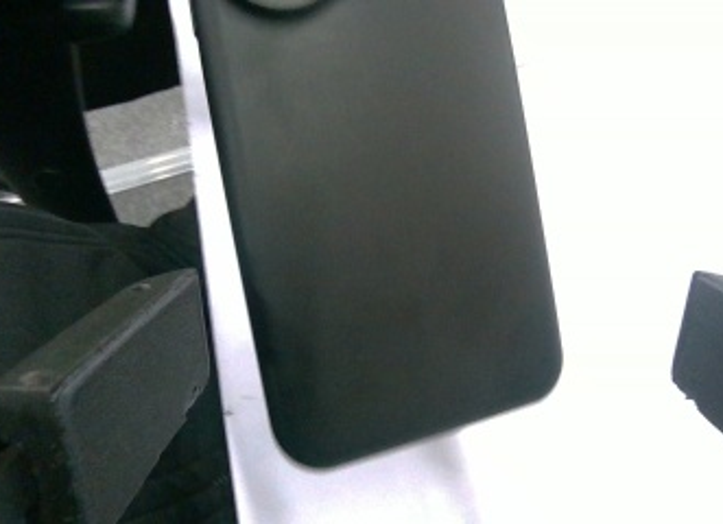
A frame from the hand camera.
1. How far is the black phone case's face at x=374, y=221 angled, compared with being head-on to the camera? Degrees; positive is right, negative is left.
11
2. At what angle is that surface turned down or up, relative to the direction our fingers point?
20° up
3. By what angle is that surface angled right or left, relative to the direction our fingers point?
14° right
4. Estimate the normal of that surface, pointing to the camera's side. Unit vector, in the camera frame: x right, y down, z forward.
[0.16, -0.03, -0.99]
